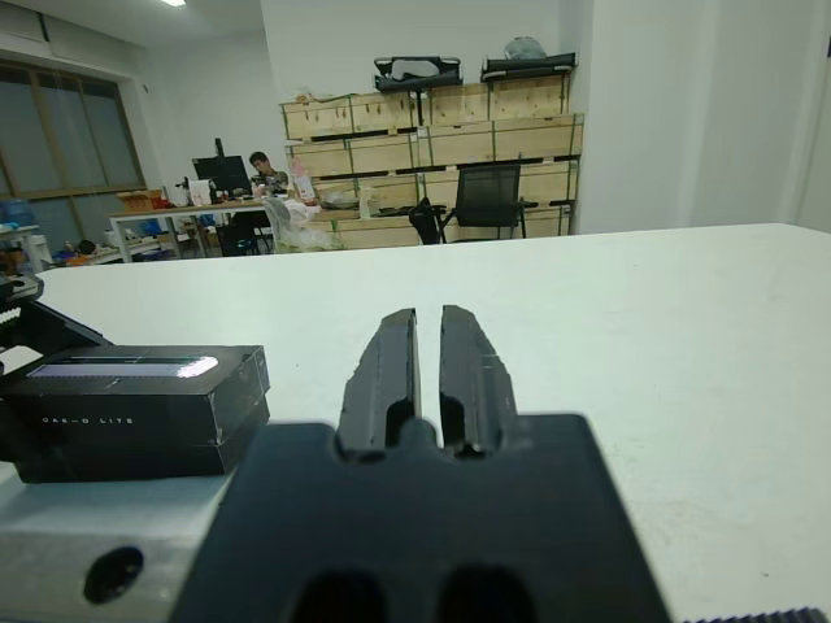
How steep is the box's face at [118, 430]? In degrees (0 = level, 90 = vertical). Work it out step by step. Normal (right, down, forward): [-0.05, 0.31, -0.95]
Up: [-0.08, -0.94, -0.33]
Result: 89 deg.
